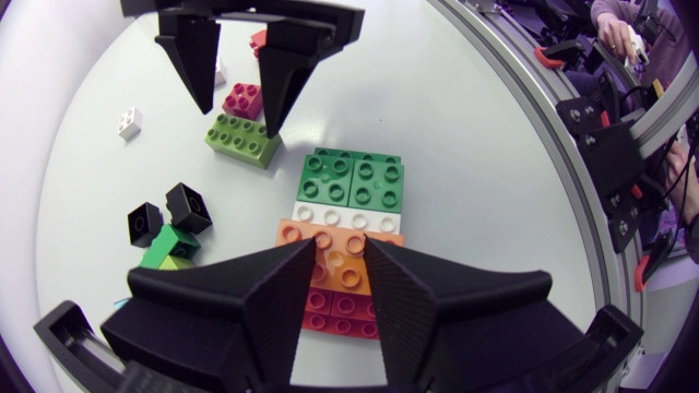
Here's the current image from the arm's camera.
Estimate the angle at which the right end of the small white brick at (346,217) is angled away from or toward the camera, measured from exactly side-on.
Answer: toward the camera by 5°
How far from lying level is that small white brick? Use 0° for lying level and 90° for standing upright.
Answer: 0°
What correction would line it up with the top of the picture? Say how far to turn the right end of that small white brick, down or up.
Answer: turn it up by 8°
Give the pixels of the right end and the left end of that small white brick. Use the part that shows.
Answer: (400,224) and (293,209)
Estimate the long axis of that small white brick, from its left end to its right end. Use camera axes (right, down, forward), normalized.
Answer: x=0.99, y=0.13, z=-0.09
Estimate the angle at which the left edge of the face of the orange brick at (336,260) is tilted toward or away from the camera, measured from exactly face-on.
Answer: away from the camera by 5°
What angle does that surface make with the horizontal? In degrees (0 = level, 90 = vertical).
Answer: 6°
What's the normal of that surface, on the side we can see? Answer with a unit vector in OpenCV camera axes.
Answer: x=-0.03, y=-0.22, z=-0.97
